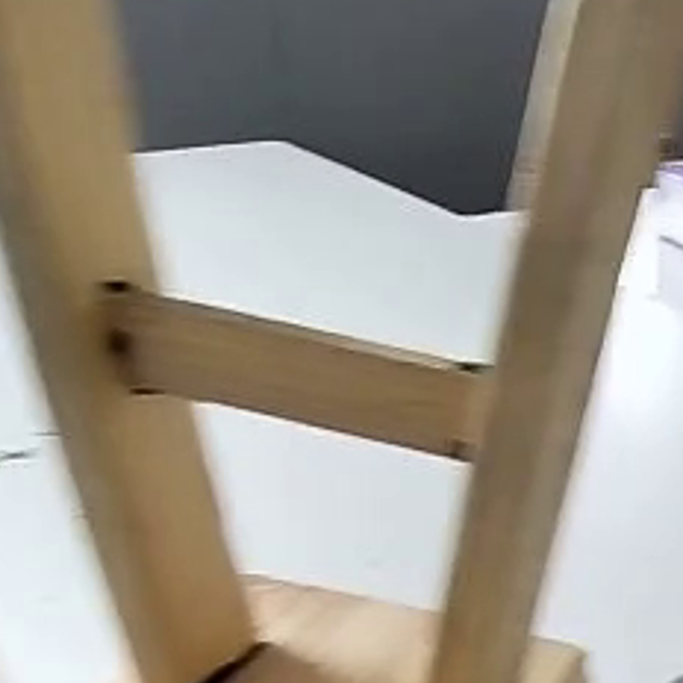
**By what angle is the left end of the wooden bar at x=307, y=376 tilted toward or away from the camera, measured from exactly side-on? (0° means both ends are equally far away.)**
away by 30 degrees

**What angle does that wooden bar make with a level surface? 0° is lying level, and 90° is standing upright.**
3 degrees

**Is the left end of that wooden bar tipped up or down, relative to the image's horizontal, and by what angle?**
up by 12 degrees

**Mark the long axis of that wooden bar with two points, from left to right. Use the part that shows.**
x=104, y=333 and x=479, y=414

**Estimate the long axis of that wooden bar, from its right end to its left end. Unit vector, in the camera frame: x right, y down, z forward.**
(-0.87, -0.15, 0.47)

